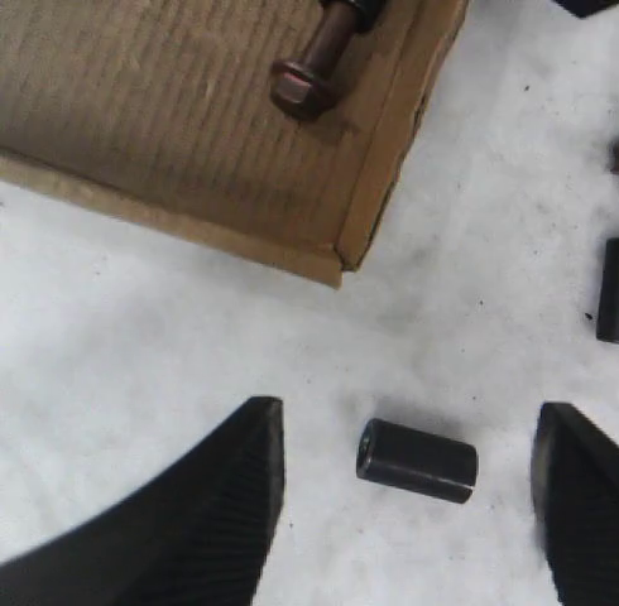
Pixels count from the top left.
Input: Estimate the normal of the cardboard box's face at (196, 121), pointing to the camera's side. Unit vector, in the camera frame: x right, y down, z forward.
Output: [0.08, 0.08, -0.99]
